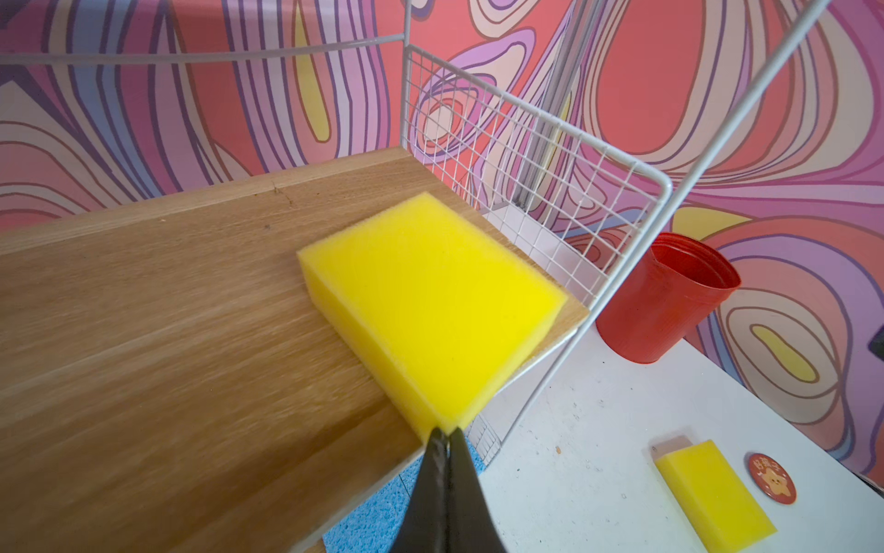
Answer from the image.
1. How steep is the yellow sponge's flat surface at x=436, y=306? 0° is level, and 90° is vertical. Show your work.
Normal (right, down, forward): [0.10, -0.68, -0.73]
Up: [0.11, -0.69, -0.71]
Result: 1 degree
